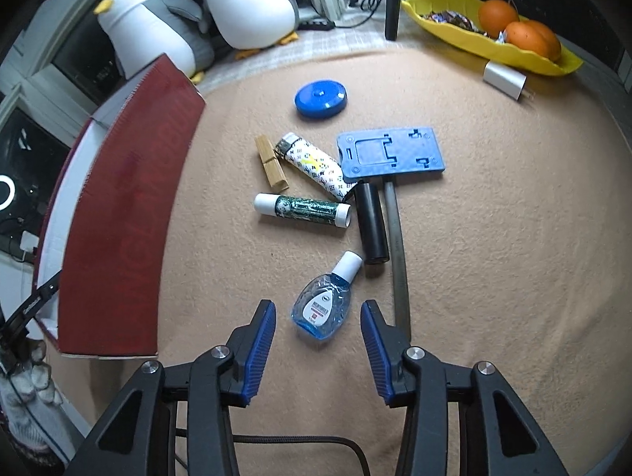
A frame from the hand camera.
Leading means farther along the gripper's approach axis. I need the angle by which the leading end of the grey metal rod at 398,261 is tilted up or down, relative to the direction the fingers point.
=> 60° up
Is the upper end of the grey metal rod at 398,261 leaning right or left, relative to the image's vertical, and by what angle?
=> 6° left
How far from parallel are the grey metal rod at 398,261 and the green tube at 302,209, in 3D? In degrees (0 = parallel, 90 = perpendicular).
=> 72°
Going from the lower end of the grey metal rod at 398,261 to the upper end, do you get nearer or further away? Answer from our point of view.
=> Further away
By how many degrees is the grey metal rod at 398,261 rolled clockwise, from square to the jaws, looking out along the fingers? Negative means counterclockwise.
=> -2
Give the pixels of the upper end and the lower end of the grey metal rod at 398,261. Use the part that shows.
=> 387,181 and 403,342
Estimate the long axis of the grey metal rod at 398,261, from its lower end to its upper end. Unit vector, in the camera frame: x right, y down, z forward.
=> (-0.03, -0.96, 0.28)
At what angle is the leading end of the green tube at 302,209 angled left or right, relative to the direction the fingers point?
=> 69° left
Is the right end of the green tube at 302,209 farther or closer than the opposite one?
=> Closer
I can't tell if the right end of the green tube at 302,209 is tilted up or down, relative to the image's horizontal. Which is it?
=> Down
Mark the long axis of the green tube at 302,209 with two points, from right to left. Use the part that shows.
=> 350,218 and 253,201
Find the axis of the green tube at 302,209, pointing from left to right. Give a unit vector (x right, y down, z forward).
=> (0.93, 0.20, -0.32)
